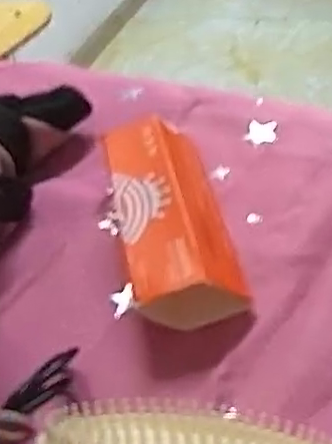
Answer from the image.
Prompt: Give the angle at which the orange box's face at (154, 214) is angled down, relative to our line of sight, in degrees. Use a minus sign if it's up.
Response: -45

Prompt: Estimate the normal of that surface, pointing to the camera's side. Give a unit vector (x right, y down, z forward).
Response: x=-0.28, y=-0.67, z=-0.69

